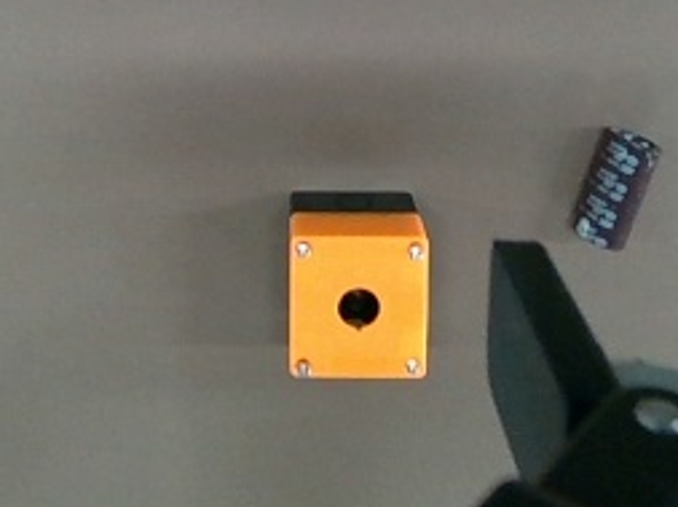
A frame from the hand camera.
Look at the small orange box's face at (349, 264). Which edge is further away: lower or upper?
The lower edge
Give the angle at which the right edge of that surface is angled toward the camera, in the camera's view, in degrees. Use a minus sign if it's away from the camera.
-3
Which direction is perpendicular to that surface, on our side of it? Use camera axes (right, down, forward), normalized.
[0.04, 0.41, -0.91]
